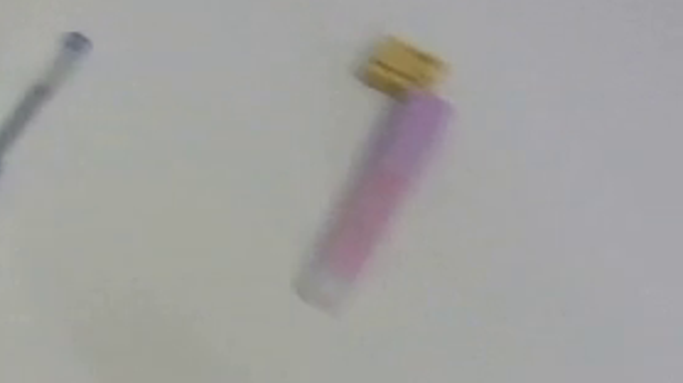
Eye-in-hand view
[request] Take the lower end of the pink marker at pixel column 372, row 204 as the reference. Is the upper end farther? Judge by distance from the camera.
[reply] Yes.
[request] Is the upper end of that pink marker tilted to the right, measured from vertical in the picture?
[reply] Yes.
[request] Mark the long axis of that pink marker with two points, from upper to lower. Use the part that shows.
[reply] column 434, row 94 and column 316, row 305
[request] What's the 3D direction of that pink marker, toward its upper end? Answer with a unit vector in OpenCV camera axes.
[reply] (0.40, -0.79, 0.47)
